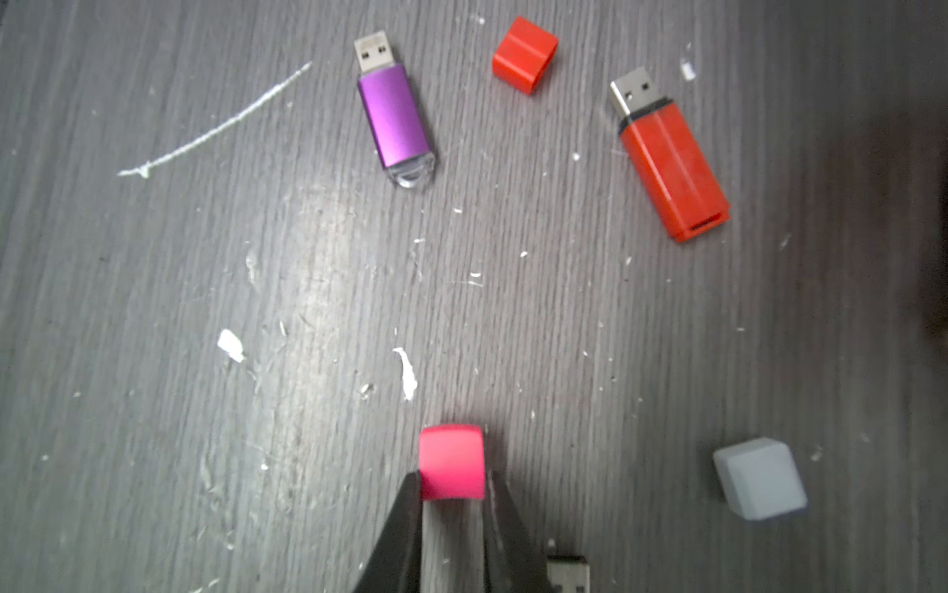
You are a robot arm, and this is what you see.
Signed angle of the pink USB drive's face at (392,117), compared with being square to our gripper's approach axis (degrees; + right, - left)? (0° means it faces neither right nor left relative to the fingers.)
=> -3
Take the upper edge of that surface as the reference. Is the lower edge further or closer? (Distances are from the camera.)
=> Closer
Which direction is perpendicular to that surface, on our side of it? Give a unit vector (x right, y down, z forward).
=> x=0.00, y=-0.12, z=-0.99
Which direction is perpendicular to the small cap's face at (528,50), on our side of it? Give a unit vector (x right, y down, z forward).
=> x=-0.07, y=-0.07, z=-1.00
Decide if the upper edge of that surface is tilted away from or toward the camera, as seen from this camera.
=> Away from the camera
